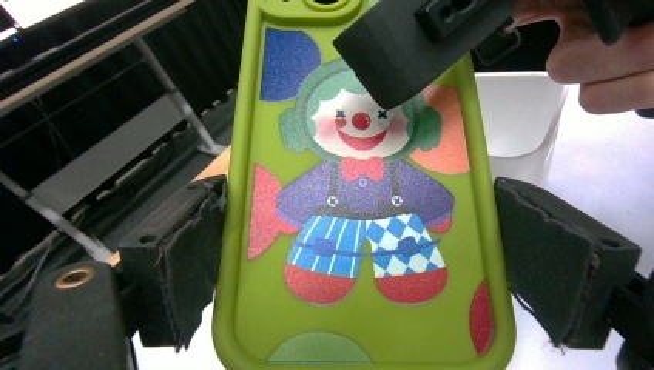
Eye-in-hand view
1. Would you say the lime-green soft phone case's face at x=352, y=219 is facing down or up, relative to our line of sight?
up
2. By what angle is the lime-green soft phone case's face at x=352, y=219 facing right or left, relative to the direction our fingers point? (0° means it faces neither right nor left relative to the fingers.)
1 deg right
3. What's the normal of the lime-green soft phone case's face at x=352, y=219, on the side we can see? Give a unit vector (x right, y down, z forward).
[0.01, -0.33, -0.95]
